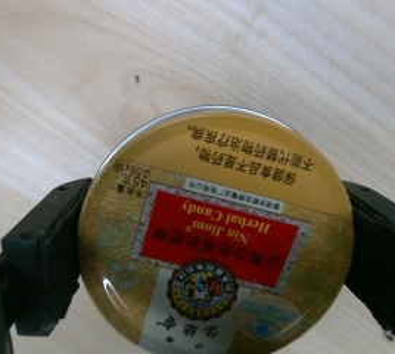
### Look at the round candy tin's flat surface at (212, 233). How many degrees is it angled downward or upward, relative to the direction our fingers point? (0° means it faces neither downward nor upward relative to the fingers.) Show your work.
Normal (right, down, forward): (0.06, 0.22, -0.97)
Fingers: (-0.06, -0.31, 0.95)
Result: Up by 6°

